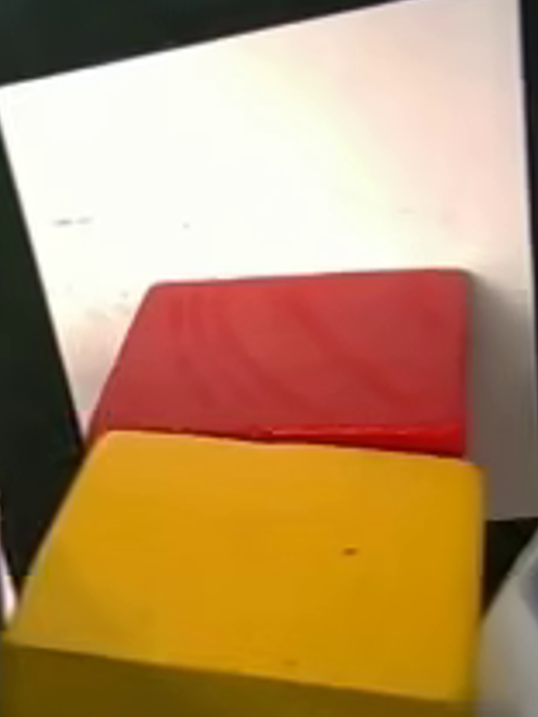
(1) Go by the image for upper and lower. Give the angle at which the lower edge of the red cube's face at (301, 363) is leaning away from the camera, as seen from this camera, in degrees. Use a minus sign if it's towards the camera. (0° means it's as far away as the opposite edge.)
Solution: -62
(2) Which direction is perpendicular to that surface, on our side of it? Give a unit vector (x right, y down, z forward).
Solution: [-0.05, -0.89, -0.46]
